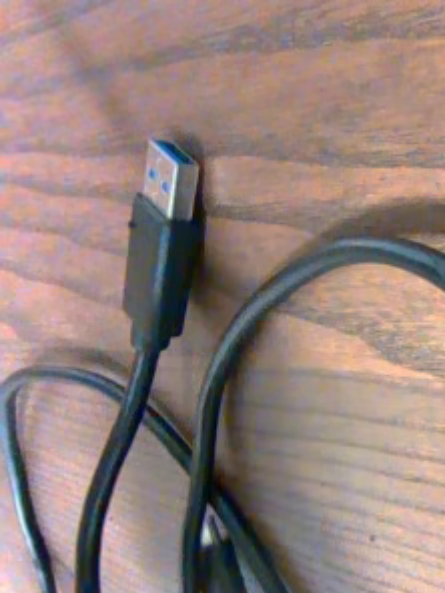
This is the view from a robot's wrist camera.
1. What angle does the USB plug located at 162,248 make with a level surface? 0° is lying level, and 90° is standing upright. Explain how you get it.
Ends: upper 172,143; lower 153,350
Axis, lower to upper (right, down, forward): (0.12, -0.85, -0.51)
Up: (-0.86, 0.23, -0.45)
Result: 4°
